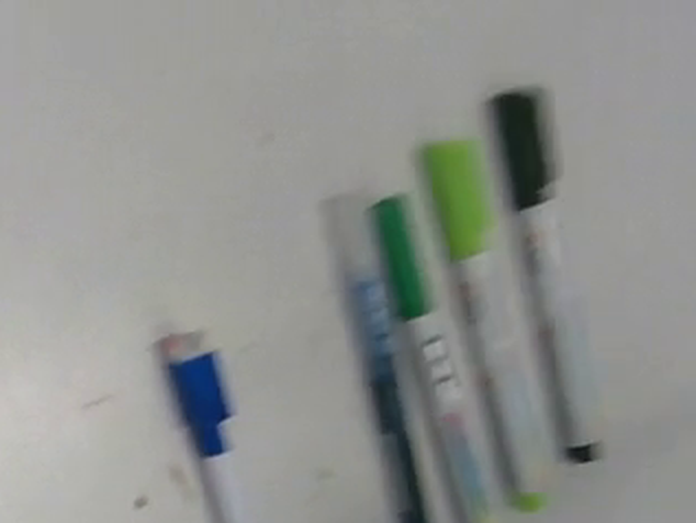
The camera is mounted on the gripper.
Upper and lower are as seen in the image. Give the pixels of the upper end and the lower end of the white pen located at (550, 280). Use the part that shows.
(511, 91) and (587, 461)
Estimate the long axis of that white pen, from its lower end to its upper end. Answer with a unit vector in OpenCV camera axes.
x=-0.29, y=-0.95, z=-0.08
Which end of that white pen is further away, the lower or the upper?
Lower
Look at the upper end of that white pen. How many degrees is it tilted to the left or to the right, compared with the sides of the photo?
12° left
